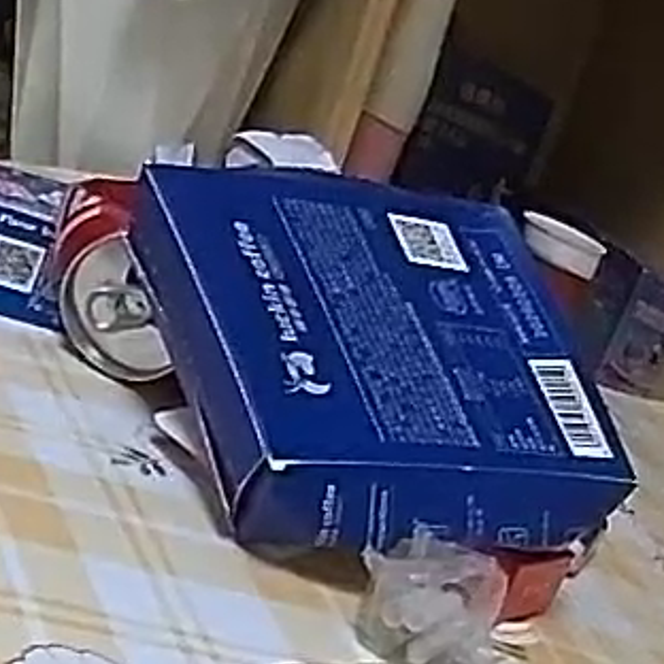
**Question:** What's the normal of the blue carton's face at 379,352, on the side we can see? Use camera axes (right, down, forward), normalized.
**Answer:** [0.47, -0.63, -0.62]

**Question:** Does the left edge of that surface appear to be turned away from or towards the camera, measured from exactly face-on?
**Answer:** towards the camera

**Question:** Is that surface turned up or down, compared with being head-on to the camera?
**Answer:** up

